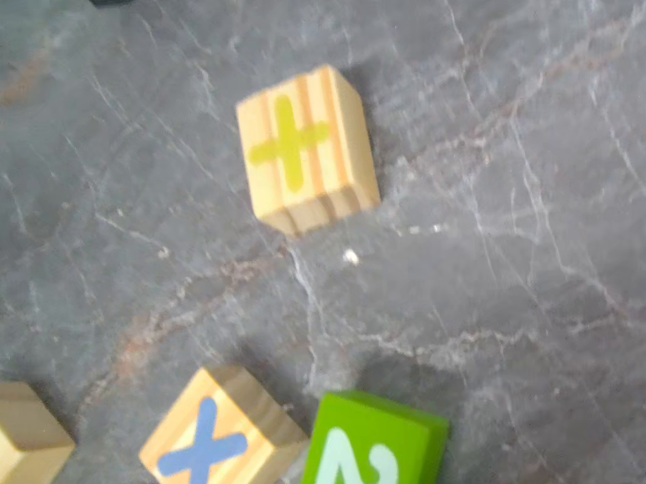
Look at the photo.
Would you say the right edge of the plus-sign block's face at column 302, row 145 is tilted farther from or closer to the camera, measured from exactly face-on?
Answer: Closer.
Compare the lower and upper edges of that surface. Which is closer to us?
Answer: The lower edge.
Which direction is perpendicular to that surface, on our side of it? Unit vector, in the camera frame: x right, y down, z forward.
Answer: [-0.56, -0.25, -0.79]
